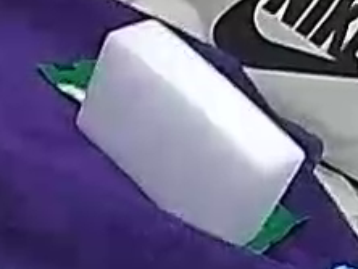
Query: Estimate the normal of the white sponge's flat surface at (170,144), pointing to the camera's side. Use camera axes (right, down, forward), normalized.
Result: [-0.59, 0.21, -0.78]
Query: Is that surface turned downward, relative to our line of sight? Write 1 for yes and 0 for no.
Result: 1
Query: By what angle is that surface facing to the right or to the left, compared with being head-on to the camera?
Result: 38° to the left
